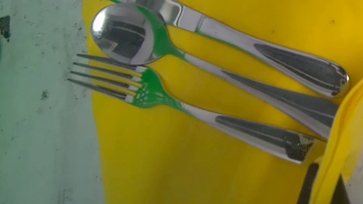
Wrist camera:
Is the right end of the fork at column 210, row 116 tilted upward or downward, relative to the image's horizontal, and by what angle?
Downward by 22 deg

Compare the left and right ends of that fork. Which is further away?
The left end

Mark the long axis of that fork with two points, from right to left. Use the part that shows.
column 318, row 159 and column 72, row 60

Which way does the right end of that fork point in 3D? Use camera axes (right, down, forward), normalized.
(0.71, 0.33, -0.62)

